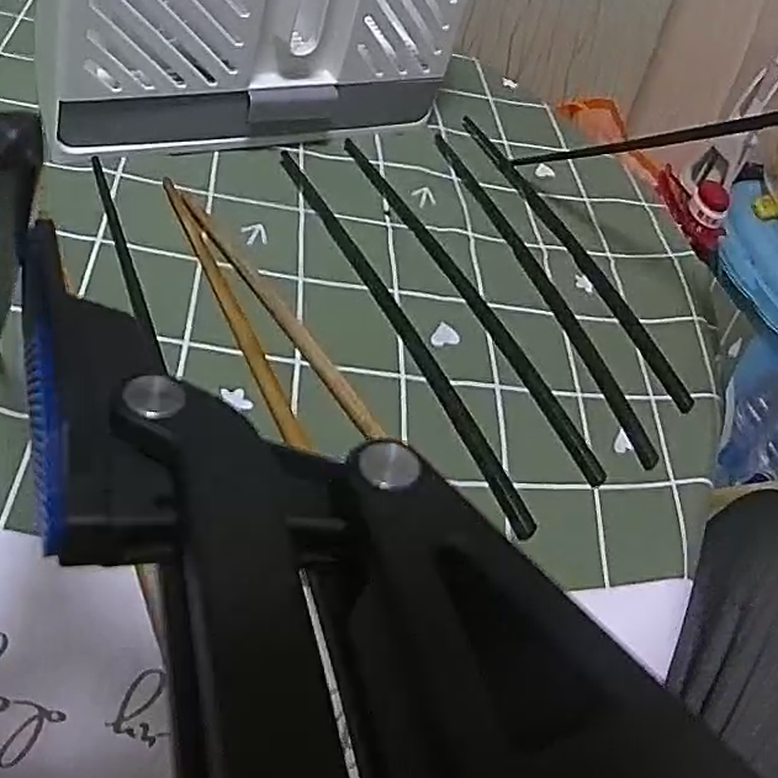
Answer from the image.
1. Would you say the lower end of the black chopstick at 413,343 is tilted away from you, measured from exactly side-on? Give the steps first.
Ends: lower 531,536; upper 281,153
Axis, upper to lower (right, down, forward): [0.50, 0.79, -0.36]
Result: No.
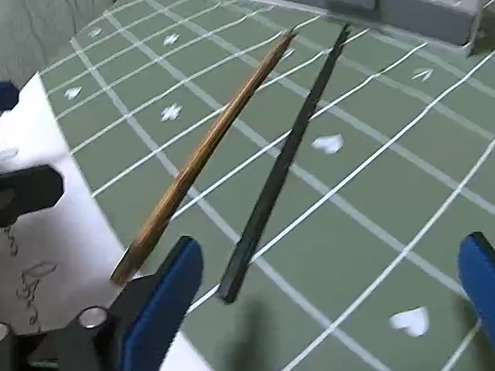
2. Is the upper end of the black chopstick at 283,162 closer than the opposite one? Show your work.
Ends: upper 347,24; lower 222,301
Axis, lower to upper (right, down, forward): [0.38, -0.75, 0.54]
Result: No.
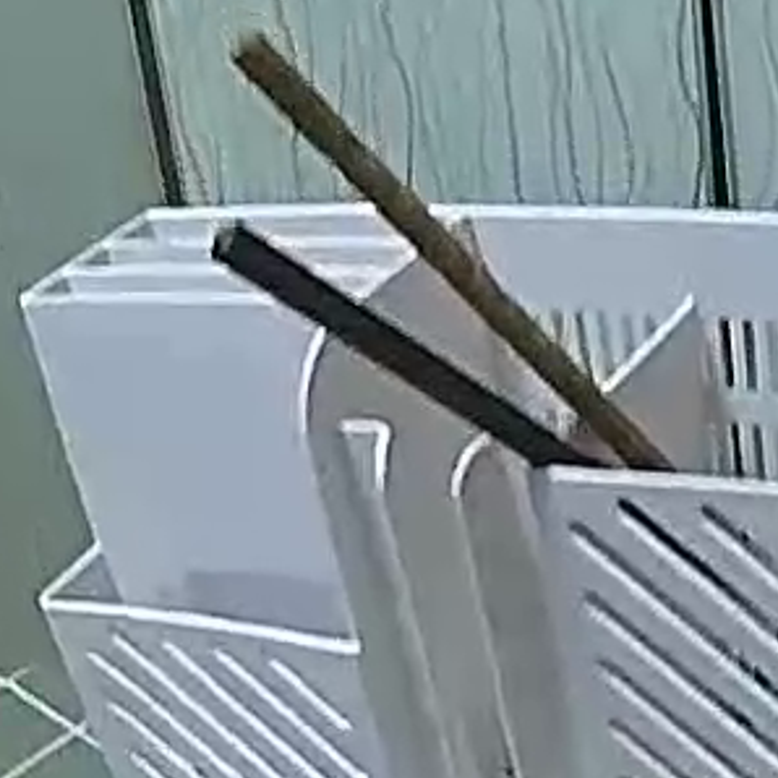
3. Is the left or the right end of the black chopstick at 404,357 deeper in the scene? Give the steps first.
Ends: right 592,481; left 218,235
Axis, left to right (right, down, forward): [0.77, 0.49, 0.42]
Result: The right end.
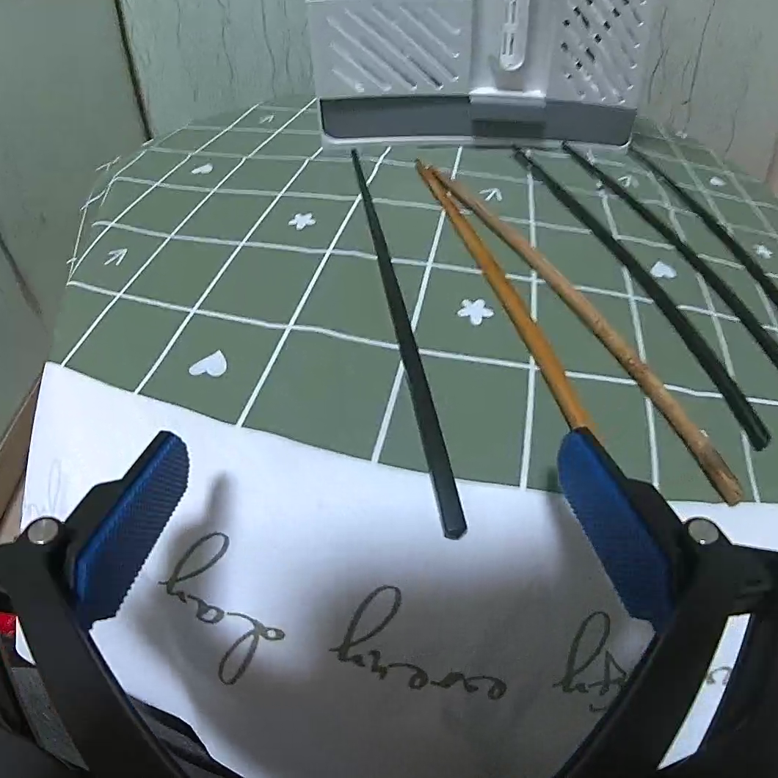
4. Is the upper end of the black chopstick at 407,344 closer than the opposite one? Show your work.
Ends: upper 353,151; lower 456,538
Axis, lower to upper (right, down, forward): [-0.17, -0.80, 0.57]
Result: No.
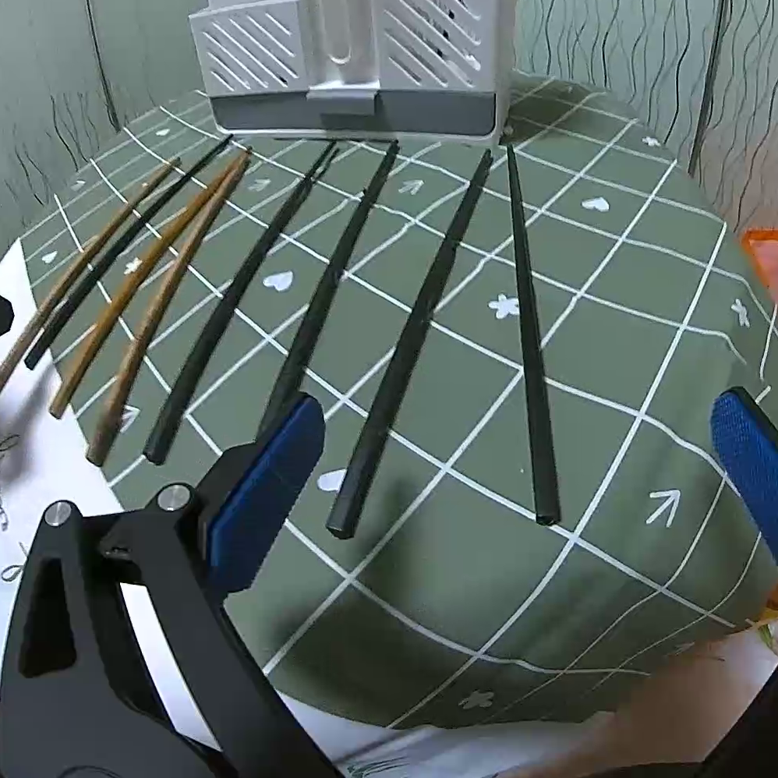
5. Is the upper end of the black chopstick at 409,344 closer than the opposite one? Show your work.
Ends: upper 490,152; lower 337,537
Axis, lower to upper (right, down, forward): [0.32, -0.81, 0.49]
Result: No.
